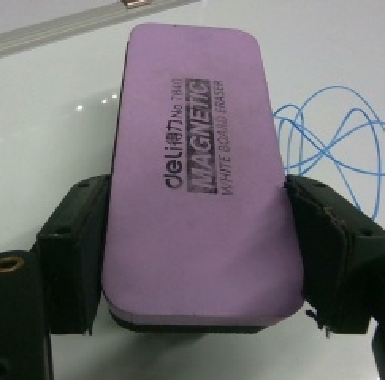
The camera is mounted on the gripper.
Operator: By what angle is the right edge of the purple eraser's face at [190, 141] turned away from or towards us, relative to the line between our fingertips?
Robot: 4 degrees away from us
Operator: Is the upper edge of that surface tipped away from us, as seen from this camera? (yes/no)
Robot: yes
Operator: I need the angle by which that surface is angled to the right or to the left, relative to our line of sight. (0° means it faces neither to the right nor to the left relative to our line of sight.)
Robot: 9 degrees to the right
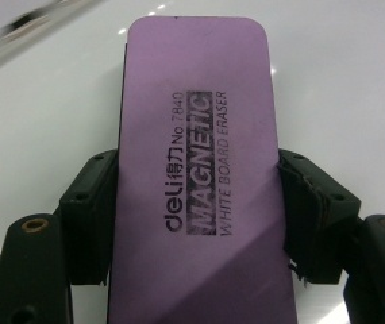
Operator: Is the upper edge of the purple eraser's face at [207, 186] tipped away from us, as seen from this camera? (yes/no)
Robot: yes
